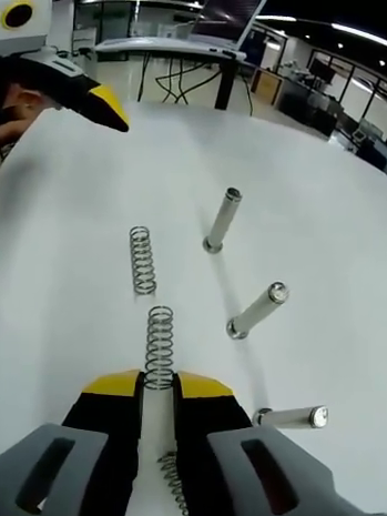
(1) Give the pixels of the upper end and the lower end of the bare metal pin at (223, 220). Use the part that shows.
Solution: (236, 189) and (209, 252)
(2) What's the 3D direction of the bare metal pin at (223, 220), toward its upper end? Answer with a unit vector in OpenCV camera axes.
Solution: [0.22, -0.57, -0.79]
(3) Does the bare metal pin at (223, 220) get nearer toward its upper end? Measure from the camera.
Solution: yes
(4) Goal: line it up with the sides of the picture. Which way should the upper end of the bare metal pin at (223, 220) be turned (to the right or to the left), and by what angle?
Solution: turn it left by 23 degrees
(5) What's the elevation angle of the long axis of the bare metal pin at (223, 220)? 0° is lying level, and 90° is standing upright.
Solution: 89 degrees
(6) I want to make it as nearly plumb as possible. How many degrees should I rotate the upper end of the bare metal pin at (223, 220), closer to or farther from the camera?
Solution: turn it farther from the camera by 1 degree
